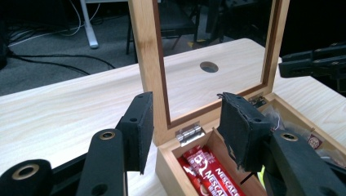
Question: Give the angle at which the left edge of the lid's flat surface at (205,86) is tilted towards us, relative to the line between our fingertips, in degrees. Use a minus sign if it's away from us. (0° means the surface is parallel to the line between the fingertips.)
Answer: 31

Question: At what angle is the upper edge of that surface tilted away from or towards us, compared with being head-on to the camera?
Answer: 11° towards us

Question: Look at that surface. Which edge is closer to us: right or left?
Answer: the left edge

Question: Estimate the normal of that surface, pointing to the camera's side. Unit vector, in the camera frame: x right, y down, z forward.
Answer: (0.51, 0.19, -0.84)

